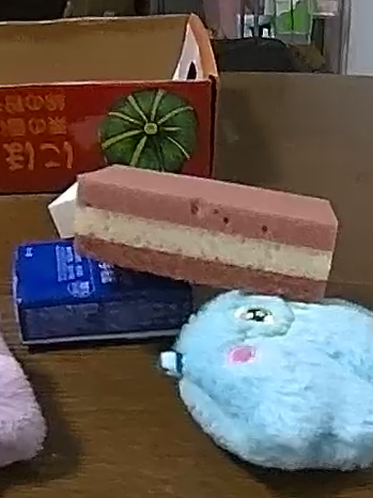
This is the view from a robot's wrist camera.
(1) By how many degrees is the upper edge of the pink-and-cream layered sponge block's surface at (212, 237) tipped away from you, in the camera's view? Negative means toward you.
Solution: -8
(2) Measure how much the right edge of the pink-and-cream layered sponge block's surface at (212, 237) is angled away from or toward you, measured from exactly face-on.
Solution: toward me by 5°
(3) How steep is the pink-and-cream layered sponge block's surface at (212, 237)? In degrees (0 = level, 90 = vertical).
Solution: 71°
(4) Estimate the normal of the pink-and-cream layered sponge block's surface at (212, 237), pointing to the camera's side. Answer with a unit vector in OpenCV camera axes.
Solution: (-0.12, 0.15, -0.98)
